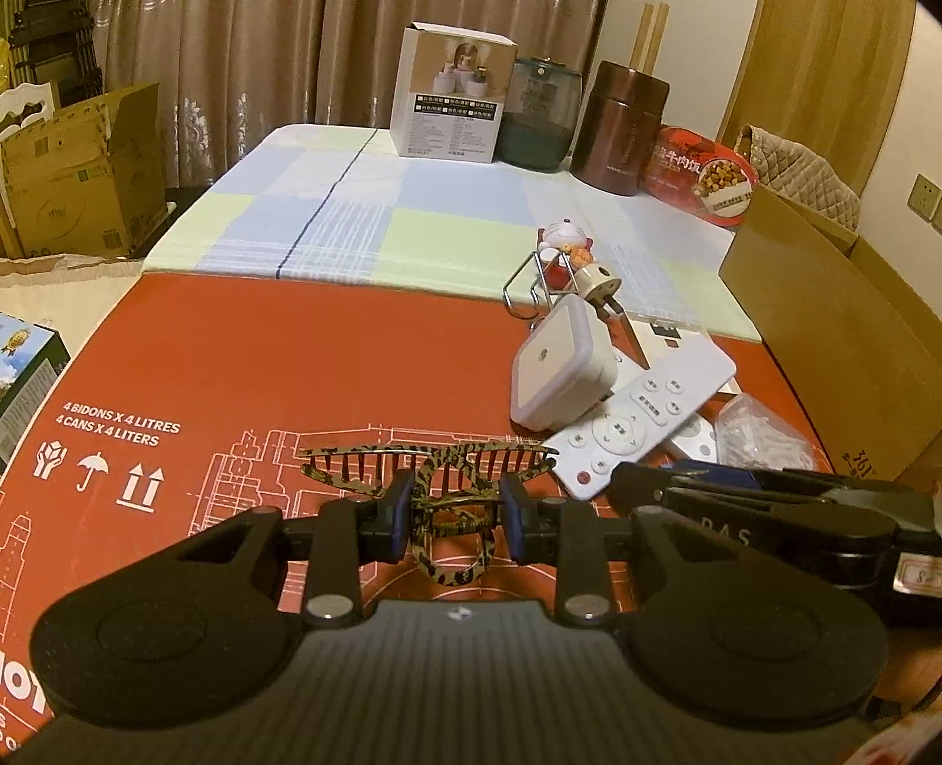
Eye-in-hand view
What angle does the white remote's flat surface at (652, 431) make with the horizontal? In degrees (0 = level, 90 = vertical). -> 15 degrees
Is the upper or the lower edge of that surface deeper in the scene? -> Upper
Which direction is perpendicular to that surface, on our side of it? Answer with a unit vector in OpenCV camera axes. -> x=-0.04, y=-0.58, z=-0.81
